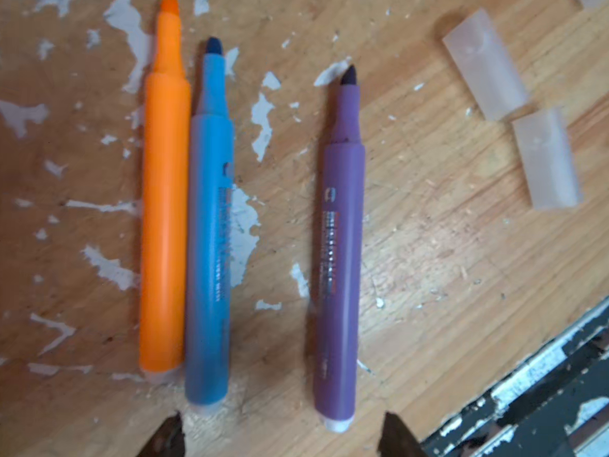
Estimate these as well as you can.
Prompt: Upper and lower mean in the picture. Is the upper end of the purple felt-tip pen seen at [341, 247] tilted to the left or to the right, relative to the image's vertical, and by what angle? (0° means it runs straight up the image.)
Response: To the right by 2°

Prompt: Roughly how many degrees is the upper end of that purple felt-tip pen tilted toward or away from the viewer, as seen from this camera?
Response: Toward the viewer by 6°

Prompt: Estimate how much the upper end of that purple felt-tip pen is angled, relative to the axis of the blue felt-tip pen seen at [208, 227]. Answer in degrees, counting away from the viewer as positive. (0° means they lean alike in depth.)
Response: -1

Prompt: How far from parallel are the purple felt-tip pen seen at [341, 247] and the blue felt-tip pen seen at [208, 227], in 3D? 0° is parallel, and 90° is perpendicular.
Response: 1°

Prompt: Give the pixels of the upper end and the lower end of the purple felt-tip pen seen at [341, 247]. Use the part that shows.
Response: [348, 66] and [333, 431]

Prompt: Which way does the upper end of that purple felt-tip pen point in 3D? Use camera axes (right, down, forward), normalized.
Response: (0.04, -1.00, -0.04)

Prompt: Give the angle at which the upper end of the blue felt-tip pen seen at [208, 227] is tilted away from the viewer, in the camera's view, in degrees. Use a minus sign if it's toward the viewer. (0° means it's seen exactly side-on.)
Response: -2

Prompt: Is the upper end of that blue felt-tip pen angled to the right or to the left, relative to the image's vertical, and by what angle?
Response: To the right by 1°

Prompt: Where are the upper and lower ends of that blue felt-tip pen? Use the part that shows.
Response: [213, 37] and [205, 413]

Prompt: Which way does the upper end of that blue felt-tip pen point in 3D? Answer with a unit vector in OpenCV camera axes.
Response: (0.03, -1.00, -0.02)

